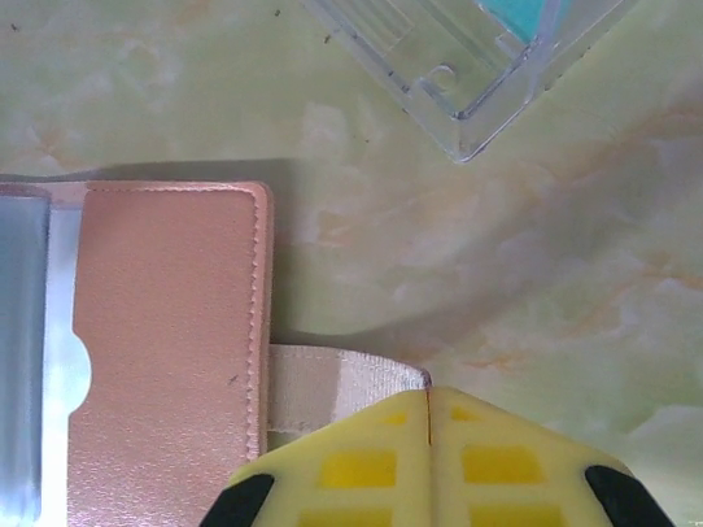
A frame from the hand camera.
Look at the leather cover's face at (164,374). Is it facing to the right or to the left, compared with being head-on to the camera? To the left.
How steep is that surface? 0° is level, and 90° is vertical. 2 degrees.
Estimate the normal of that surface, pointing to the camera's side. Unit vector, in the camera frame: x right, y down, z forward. x=-0.33, y=0.03, z=-0.94
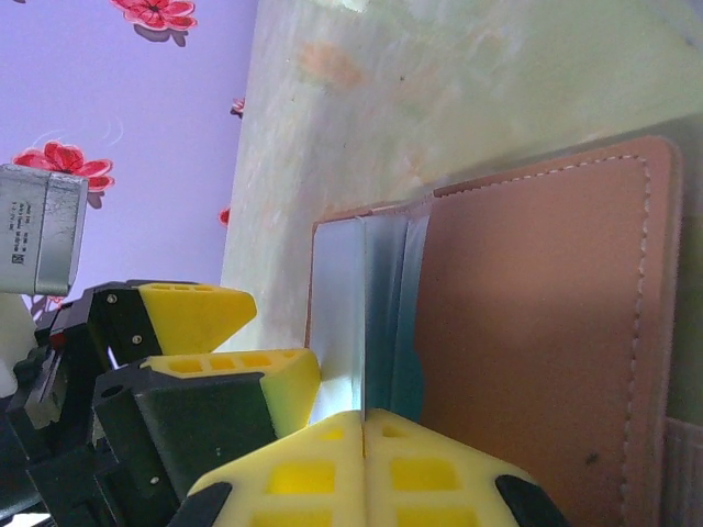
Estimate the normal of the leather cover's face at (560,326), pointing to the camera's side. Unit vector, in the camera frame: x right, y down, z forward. x=-0.91, y=-0.11, z=-0.39
